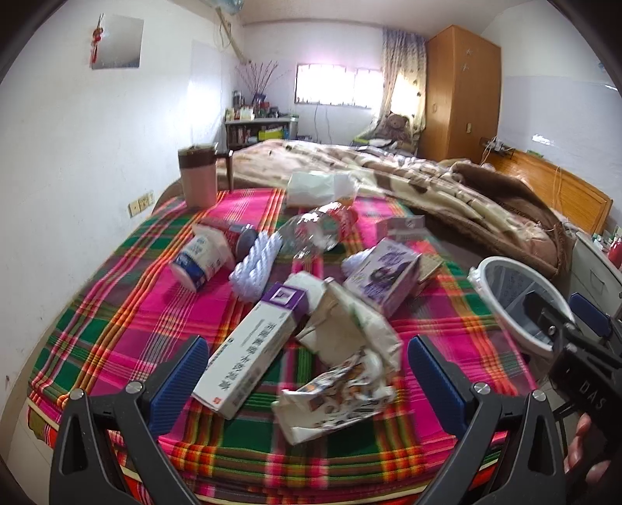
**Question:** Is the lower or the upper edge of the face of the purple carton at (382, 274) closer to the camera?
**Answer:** Lower

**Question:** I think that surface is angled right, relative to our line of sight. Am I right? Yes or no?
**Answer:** No

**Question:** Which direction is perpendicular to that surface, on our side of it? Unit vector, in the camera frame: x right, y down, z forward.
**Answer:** (-0.39, -0.65, -0.66)

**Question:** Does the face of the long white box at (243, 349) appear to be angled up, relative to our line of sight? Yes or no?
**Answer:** Yes

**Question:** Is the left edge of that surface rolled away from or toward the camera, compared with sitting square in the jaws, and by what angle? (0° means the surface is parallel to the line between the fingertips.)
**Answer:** Away by 2°

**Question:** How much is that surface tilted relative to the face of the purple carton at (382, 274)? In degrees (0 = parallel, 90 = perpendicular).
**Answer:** 24°

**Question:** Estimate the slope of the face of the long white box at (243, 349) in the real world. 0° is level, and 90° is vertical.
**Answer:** 5°

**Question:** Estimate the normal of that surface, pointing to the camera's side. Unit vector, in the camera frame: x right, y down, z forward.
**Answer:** (-0.02, -0.82, -0.57)

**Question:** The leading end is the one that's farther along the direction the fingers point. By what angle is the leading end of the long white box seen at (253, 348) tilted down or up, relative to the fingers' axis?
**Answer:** Up by 25°

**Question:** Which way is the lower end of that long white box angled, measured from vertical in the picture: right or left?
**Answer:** Left

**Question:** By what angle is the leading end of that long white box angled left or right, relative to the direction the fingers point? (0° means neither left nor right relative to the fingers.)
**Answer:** Right by 28°

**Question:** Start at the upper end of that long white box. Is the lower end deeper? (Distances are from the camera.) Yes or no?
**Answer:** No

